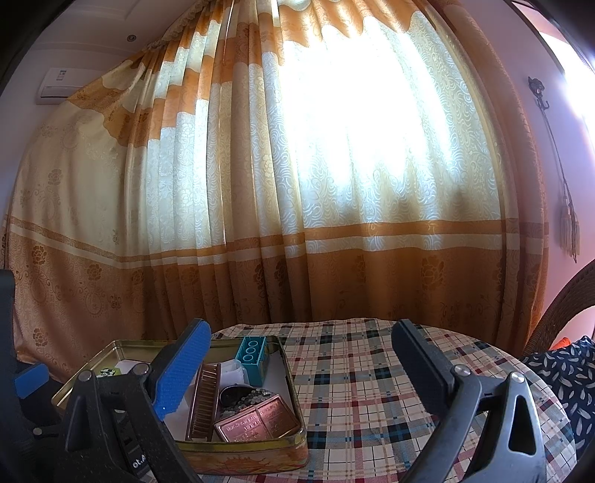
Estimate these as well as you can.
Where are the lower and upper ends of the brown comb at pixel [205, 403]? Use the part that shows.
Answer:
[201, 443] and [210, 362]
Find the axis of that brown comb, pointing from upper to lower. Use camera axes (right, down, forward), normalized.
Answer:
[0.05, 0.59, -0.81]
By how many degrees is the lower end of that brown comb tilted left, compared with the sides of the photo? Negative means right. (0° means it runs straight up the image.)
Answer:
6
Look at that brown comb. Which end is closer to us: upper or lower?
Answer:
the lower end
